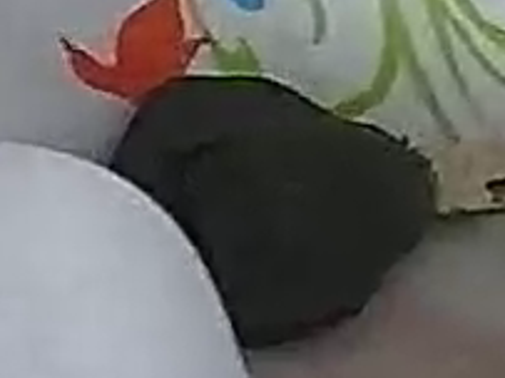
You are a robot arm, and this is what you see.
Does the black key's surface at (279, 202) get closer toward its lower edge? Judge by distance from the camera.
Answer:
Yes
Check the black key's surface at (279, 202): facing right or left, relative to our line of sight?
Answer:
Right
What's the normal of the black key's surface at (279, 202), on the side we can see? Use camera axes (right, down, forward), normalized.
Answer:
x=0.38, y=-0.47, z=-0.79
